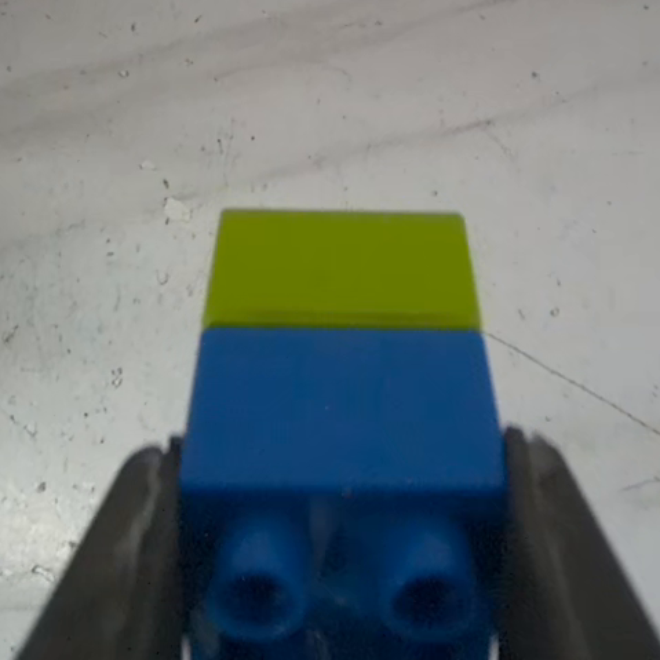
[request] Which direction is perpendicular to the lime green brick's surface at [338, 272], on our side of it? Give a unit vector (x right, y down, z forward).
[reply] x=-0.01, y=-0.71, z=-0.70
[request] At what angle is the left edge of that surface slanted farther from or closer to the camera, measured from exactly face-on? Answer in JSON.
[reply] {"direction": "farther", "degrees": 1}
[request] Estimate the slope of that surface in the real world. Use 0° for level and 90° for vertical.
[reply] 54 degrees
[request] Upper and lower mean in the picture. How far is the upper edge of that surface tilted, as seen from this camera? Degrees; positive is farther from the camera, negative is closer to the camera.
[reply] 49
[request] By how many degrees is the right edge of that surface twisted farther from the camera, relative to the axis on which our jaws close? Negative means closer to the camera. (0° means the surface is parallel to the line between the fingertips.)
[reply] 0
